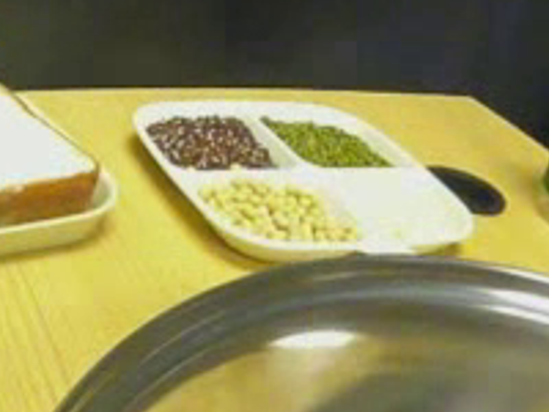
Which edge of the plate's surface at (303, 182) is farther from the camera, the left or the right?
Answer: Right
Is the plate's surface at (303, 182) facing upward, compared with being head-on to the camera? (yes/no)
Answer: Yes
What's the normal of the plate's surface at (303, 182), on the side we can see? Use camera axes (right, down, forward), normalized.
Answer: x=0.23, y=-0.84, z=-0.49
